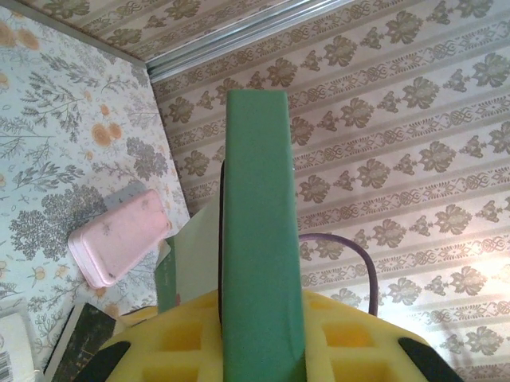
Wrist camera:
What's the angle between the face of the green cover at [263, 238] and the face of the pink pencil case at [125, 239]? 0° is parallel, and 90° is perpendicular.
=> 67 degrees
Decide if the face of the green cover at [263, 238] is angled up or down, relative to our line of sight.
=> up
